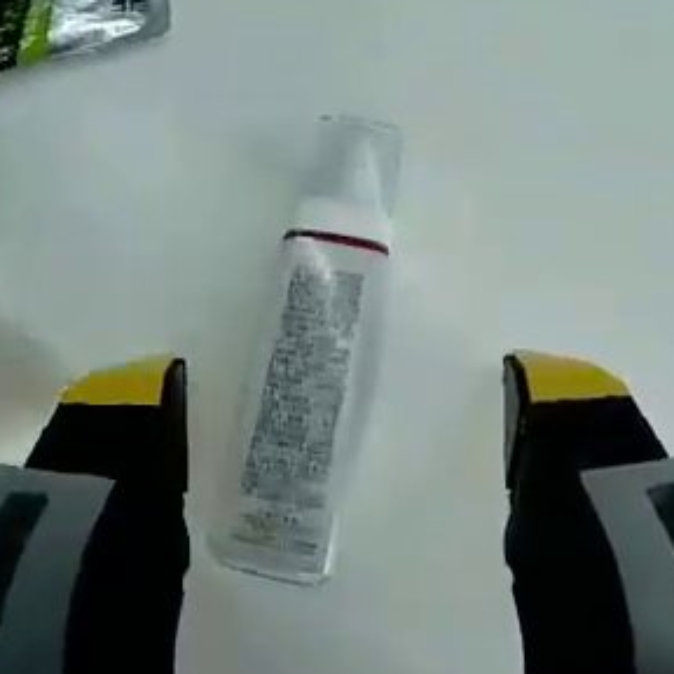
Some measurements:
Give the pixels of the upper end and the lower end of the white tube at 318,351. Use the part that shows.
368,121 and 266,576
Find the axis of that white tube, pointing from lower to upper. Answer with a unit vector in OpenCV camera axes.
(0.19, -0.94, 0.27)
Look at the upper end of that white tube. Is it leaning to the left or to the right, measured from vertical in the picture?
right
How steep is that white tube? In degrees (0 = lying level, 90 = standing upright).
1 degree
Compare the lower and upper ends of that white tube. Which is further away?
upper
